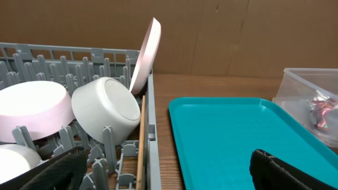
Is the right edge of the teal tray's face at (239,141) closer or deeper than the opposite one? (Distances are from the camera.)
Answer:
deeper
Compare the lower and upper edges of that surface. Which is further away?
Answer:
the upper edge
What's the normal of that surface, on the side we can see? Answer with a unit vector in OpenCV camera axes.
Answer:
(0.09, -0.86, -0.50)
